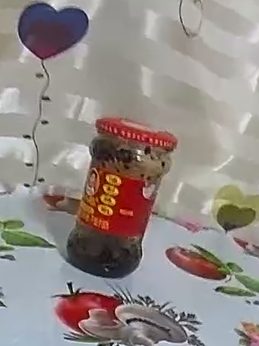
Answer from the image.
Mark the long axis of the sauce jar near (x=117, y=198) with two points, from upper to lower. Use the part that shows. (x=140, y=123) and (x=94, y=275)
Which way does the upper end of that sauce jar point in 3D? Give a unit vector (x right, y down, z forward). x=0.28, y=-0.93, z=-0.22
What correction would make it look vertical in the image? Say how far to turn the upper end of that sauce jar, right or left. Turn it 17° left.
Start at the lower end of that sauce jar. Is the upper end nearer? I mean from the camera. Yes.
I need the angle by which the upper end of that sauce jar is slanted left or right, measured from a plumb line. 1° right.
